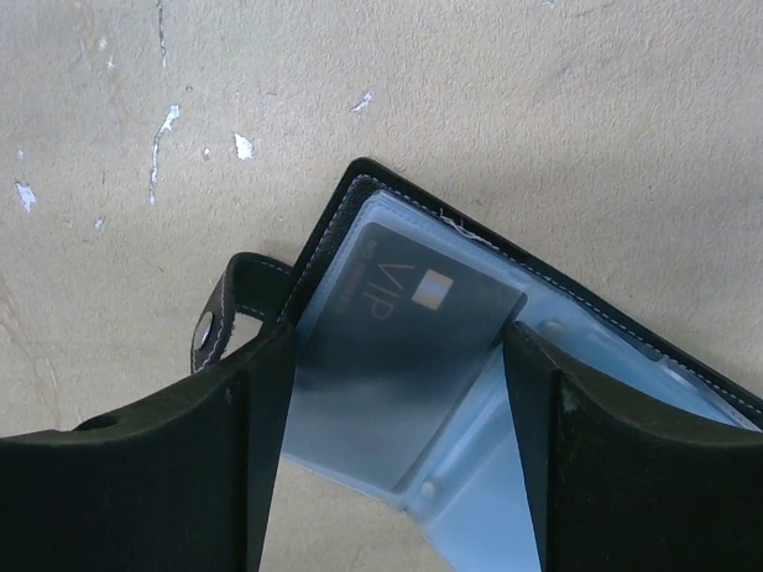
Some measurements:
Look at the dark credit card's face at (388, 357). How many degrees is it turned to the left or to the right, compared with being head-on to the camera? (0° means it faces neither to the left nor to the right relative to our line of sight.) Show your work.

Normal (right, down, forward): [-0.06, 0.38, -0.92]
Result: Left by 3°

